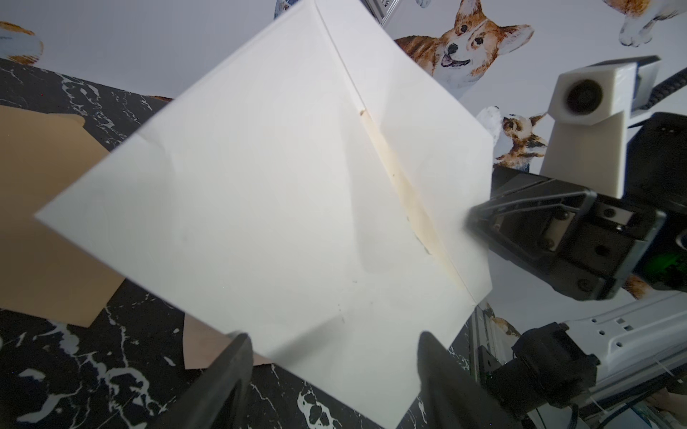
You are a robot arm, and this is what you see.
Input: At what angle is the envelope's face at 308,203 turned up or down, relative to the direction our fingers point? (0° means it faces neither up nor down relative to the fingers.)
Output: up by 18 deg
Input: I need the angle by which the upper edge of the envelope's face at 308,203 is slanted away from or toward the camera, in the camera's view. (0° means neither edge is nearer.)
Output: toward by 7 deg
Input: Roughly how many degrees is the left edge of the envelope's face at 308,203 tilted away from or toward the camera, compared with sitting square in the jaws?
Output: toward by 30 deg
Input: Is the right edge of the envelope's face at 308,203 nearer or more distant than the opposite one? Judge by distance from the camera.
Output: more distant
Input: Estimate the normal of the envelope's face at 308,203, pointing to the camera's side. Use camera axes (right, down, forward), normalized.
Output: [0.52, 0.15, -0.84]
